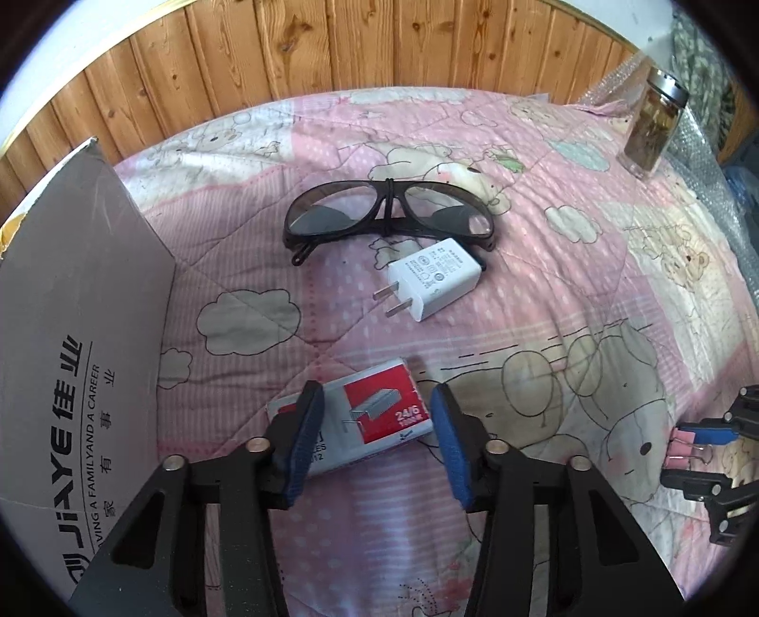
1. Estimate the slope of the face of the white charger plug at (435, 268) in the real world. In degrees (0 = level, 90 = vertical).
1 deg.
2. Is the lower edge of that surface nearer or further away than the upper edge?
Nearer.
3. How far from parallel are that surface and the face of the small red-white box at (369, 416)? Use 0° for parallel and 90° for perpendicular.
3 deg.
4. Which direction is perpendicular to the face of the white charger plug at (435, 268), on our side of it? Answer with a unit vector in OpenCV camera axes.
(0.01, -0.52, -0.86)
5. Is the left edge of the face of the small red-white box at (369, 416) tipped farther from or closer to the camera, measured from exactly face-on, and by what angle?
Farther from the camera by 2 deg.
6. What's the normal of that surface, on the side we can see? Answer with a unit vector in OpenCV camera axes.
(0.00, -0.48, -0.88)
